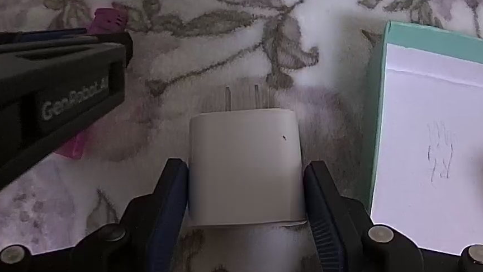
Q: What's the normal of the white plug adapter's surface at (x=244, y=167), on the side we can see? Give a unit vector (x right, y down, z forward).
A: [-0.03, -0.26, -0.96]
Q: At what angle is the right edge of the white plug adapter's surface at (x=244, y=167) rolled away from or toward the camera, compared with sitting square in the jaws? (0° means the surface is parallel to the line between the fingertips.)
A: 2° toward the camera.
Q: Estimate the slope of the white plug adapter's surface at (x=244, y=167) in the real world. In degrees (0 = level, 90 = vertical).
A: 3°.
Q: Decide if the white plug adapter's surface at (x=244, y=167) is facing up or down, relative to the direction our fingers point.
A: Up.
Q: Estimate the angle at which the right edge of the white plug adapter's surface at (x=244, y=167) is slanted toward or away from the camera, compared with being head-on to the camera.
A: 1° toward the camera.
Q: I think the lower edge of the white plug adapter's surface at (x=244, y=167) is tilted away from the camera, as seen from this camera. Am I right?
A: No.
